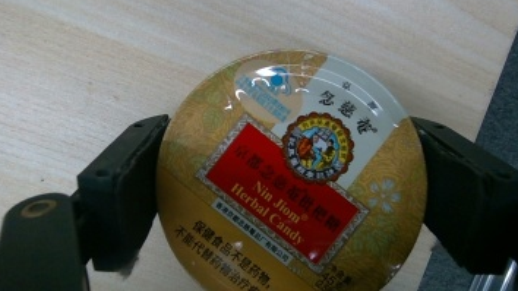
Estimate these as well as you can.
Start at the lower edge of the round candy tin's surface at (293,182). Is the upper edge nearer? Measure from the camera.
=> yes
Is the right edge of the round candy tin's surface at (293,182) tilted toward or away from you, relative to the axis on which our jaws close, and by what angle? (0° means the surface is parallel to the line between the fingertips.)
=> 0°
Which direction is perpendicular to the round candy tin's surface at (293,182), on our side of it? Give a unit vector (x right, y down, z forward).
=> [0.01, 0.09, -1.00]
